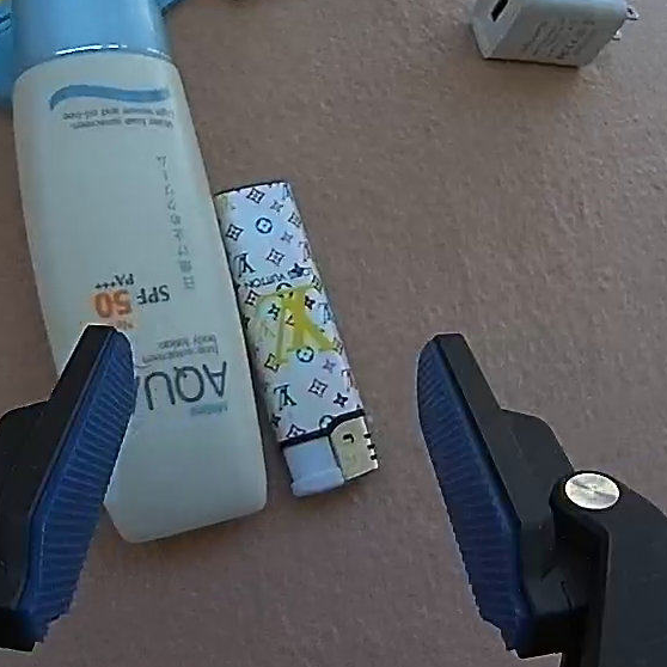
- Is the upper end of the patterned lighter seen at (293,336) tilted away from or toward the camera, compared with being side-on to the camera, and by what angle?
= away from the camera by 12 deg
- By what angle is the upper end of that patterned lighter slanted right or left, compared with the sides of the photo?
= left by 16 deg
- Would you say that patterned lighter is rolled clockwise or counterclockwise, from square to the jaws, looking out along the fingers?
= counterclockwise
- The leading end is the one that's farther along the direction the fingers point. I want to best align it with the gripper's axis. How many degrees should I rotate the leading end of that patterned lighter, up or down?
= turn it down by 48 deg
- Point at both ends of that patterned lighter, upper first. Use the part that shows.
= (249,184) and (338,488)
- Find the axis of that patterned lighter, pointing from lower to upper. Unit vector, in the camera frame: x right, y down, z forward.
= x=-0.29, y=-0.94, z=0.18
